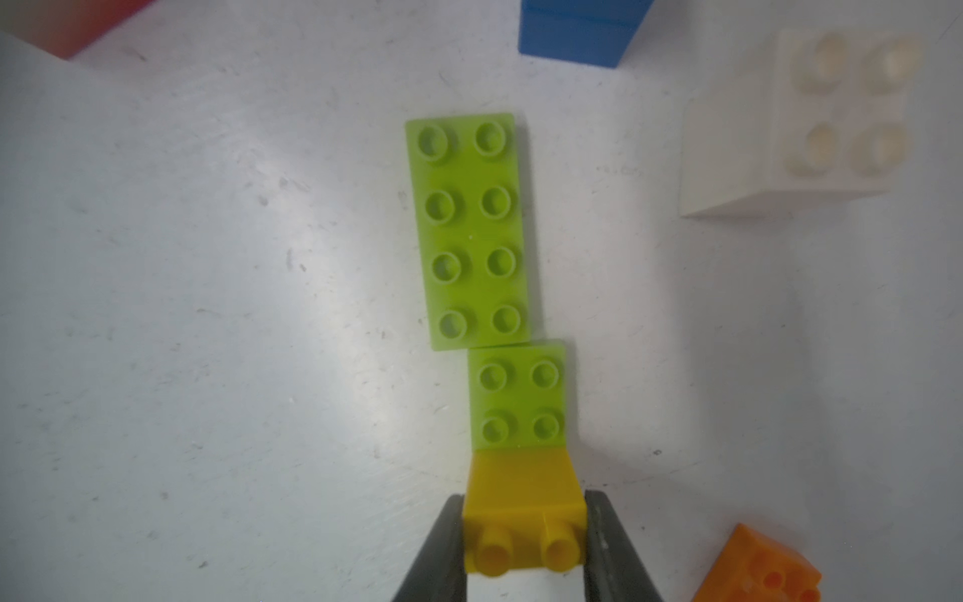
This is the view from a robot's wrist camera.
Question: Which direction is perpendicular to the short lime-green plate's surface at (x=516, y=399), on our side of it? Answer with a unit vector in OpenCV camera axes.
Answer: [0.03, 0.15, -0.99]

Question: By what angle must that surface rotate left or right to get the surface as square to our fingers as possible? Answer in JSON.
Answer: {"turn": "left", "degrees": 4}

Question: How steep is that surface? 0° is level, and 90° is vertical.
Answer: 1°

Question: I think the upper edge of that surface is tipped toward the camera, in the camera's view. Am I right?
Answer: yes

